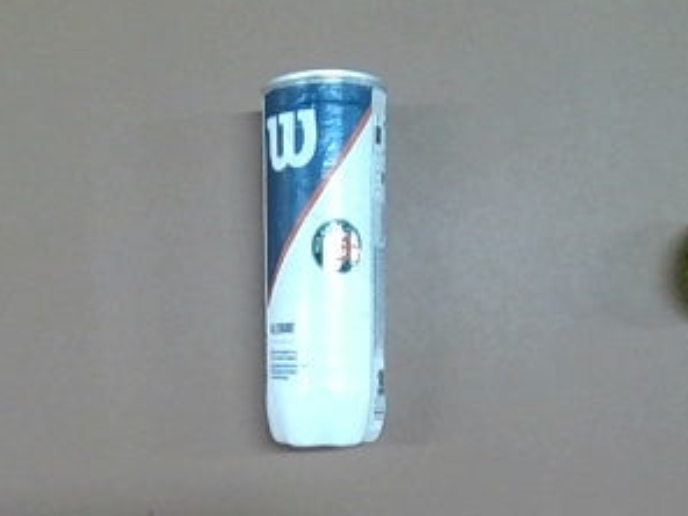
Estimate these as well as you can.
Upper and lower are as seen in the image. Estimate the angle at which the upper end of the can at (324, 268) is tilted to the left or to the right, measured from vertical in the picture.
1° left.
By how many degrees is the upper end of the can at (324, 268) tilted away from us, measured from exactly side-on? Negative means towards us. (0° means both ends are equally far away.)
5
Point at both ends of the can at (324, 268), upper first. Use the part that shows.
(320, 71) and (327, 445)
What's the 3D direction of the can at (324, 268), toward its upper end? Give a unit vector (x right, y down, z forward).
x=-0.02, y=-1.00, z=0.09
